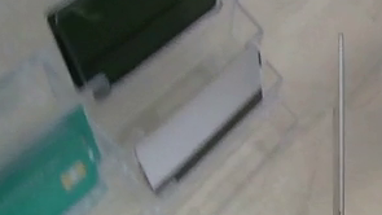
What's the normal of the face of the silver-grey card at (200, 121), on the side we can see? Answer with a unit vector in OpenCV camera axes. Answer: (0.71, 0.44, -0.56)
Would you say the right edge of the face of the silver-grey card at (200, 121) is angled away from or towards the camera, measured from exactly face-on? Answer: Away from the camera
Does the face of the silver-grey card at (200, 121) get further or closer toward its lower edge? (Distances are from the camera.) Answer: Further
